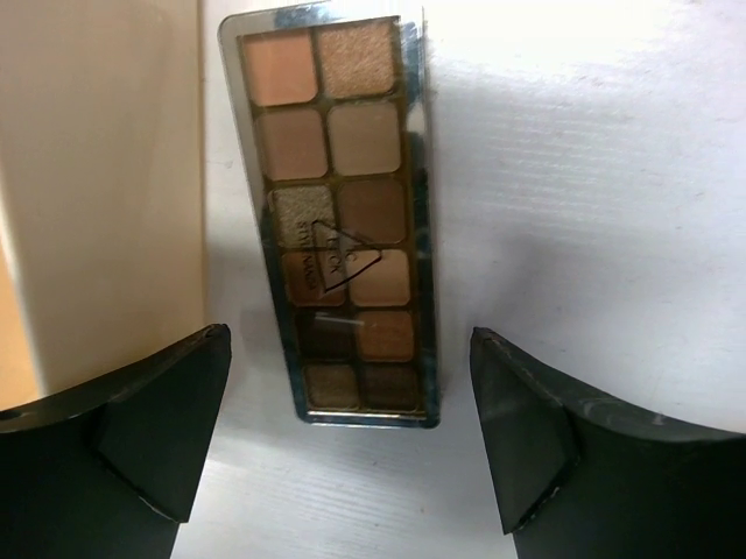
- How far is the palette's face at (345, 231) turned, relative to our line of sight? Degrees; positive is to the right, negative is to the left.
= -14
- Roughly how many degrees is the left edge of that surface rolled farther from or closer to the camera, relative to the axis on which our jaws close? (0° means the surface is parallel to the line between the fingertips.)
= Farther by 11°
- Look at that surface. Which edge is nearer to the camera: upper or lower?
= Upper
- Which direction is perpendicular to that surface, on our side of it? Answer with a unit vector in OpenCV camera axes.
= (-0.18, 0.41, -0.89)
